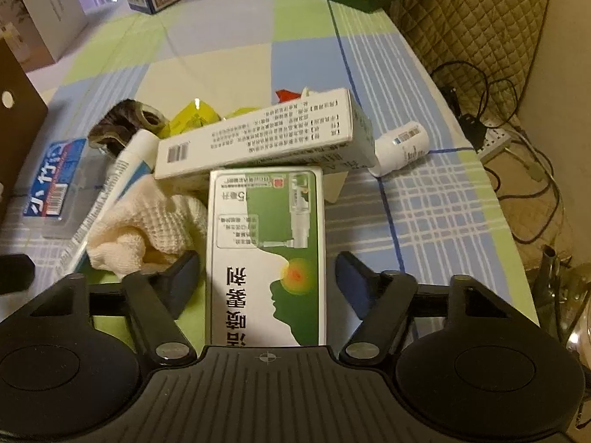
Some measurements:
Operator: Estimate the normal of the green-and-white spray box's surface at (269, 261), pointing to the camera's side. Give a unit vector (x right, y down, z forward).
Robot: x=-0.05, y=-0.17, z=-0.98
